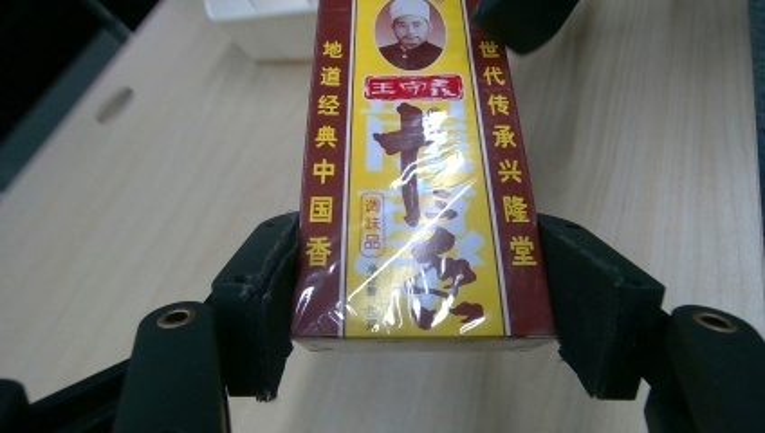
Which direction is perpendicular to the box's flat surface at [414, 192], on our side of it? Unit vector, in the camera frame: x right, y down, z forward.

x=-0.01, y=-0.41, z=-0.91

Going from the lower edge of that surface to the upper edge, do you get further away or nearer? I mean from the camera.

Further away

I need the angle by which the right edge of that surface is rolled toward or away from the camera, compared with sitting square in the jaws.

0 degrees

